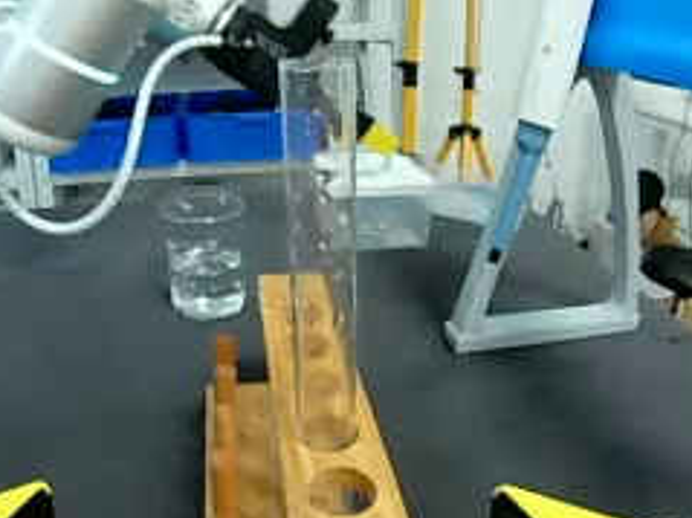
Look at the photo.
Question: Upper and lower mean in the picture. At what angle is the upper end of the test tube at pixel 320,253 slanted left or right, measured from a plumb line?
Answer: Left by 3°

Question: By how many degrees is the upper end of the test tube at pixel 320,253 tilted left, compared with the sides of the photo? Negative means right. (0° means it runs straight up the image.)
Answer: 2

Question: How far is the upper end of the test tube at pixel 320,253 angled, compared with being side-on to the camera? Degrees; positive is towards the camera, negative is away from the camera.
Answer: 21

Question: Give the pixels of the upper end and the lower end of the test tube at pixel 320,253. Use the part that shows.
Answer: 311,56 and 326,450

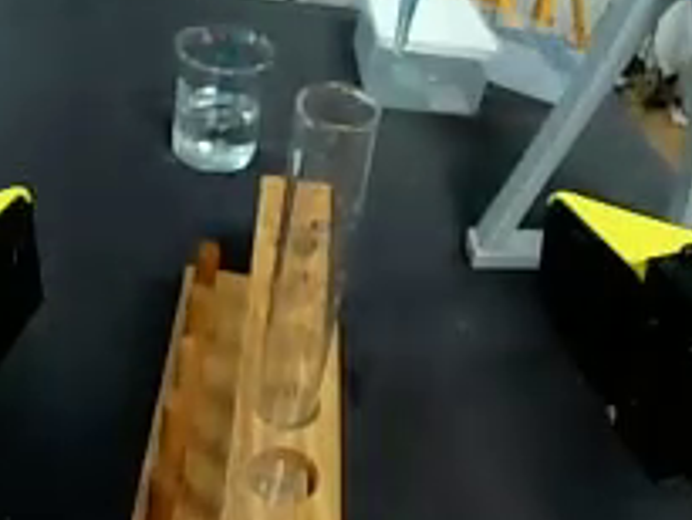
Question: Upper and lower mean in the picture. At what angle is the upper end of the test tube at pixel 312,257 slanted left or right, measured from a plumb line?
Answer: Left by 3°

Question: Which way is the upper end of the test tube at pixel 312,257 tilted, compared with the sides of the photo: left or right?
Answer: Right

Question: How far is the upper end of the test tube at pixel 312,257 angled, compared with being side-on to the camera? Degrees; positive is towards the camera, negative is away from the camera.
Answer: 47

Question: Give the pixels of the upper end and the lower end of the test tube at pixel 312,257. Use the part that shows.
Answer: 338,84 and 283,428

